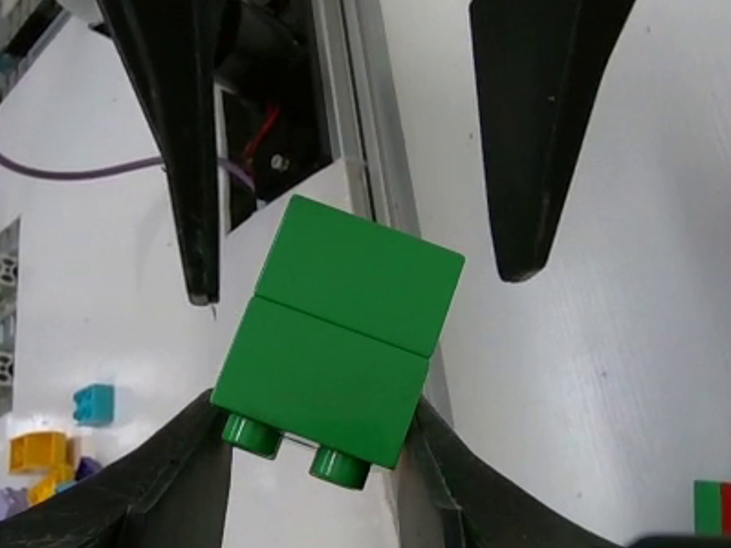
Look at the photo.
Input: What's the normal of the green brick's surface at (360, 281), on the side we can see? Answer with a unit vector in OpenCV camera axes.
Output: [0.09, -0.27, -0.96]
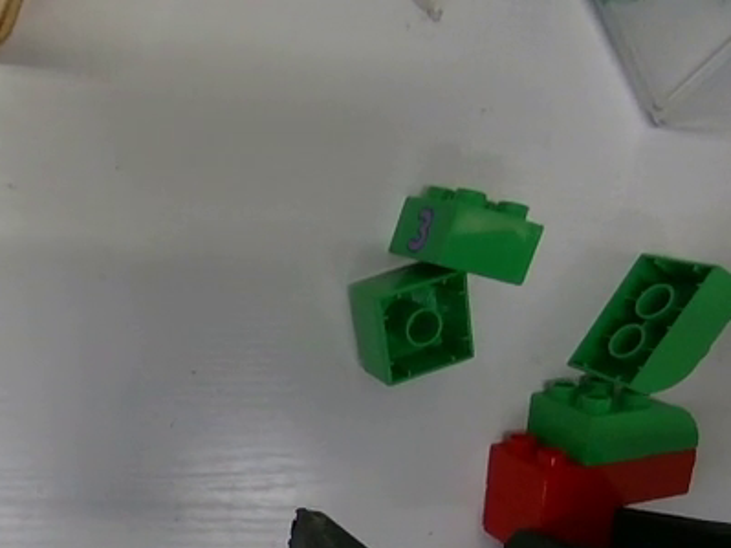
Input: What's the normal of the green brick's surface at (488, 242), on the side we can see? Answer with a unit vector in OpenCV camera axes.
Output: [0.43, 0.14, -0.89]
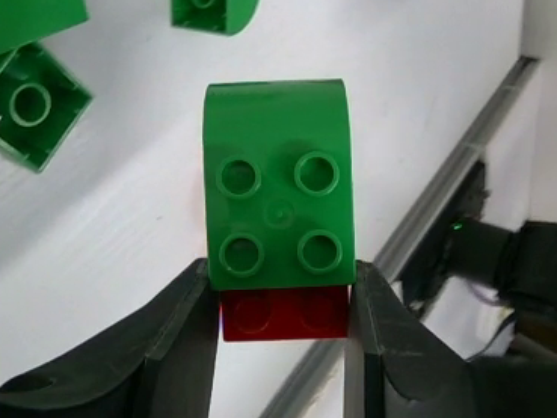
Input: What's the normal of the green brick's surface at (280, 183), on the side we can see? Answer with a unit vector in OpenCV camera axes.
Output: [-0.04, -0.08, -1.00]
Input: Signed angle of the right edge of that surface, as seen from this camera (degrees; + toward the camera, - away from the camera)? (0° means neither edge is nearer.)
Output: 2
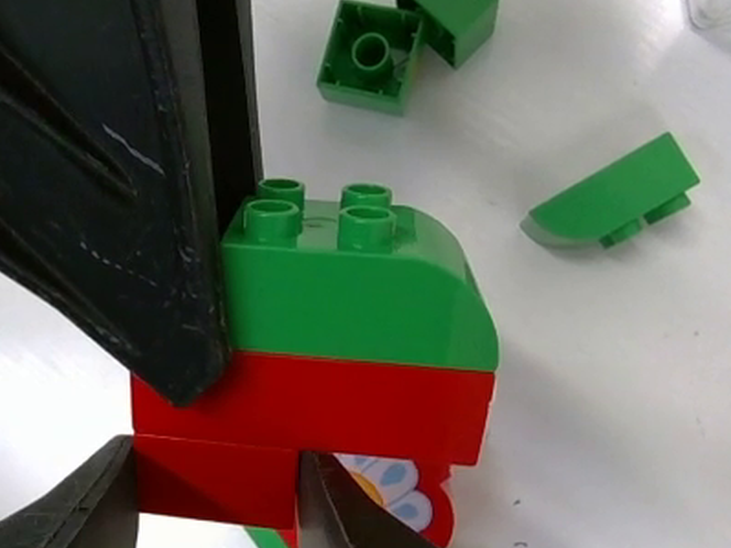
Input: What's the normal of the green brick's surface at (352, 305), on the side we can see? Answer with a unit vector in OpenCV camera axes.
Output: [0.01, 0.30, -0.95]
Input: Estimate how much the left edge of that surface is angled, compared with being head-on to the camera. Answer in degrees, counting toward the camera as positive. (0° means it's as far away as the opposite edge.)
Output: -1
